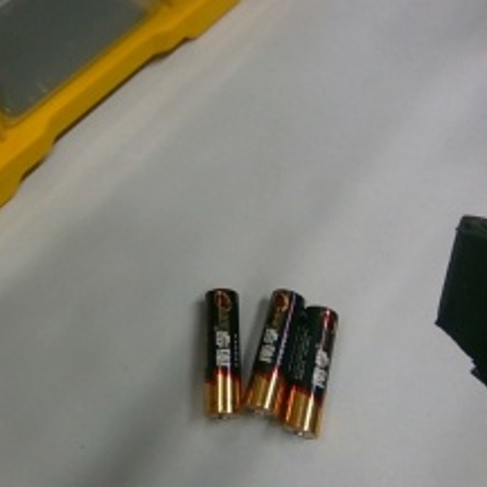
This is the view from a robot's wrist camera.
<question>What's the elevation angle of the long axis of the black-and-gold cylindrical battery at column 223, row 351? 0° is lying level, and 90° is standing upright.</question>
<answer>3 deg</answer>
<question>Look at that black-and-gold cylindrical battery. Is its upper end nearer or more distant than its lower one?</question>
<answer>more distant</answer>
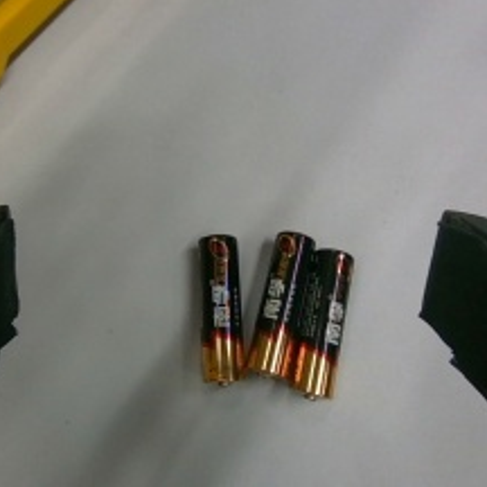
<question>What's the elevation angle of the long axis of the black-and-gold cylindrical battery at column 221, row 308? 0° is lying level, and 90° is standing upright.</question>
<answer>3 deg</answer>
